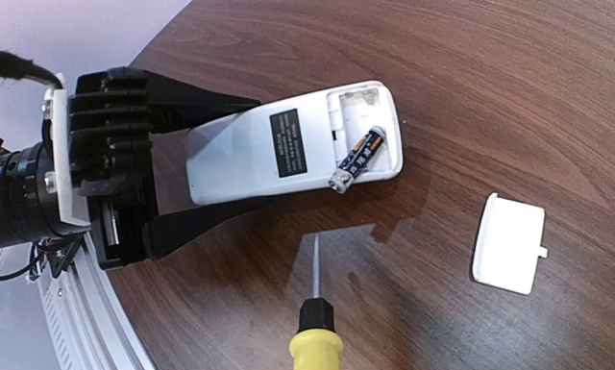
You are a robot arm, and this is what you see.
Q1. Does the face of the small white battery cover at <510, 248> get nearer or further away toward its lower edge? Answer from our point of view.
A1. nearer

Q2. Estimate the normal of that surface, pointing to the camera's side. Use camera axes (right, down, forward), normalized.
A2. [-0.36, -0.42, -0.83]

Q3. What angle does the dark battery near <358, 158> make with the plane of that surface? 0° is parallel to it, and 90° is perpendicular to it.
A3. 3°

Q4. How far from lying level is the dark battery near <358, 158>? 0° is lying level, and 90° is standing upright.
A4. 4°

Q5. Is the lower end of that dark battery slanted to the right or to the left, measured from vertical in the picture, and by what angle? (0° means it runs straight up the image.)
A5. 39° to the left

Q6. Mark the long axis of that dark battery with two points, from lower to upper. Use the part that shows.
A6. <333, 189> and <382, 128>

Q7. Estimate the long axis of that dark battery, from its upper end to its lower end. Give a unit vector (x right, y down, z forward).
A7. [-0.63, 0.78, -0.05]

